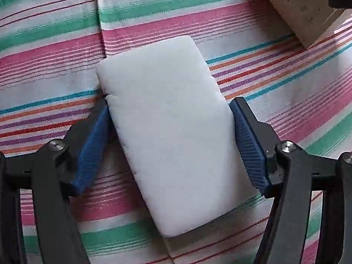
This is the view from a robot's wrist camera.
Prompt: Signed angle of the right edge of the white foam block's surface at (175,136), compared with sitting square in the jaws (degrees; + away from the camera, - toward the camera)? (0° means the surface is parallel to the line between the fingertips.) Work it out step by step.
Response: Normal (right, down, forward): x=0.09, y=-0.15, z=-0.98
Line between the fingertips: x=1.00, y=0.00, z=0.04
Result: 3

